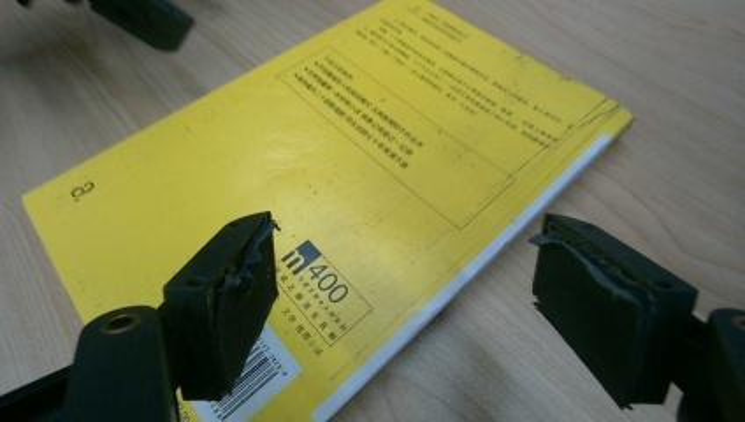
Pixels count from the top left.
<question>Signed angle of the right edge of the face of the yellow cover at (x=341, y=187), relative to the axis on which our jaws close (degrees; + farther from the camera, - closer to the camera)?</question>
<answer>-3</answer>
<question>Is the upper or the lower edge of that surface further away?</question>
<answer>Upper</answer>
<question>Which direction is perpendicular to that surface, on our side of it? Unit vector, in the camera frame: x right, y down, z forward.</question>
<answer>x=-0.04, y=-0.52, z=-0.85</answer>
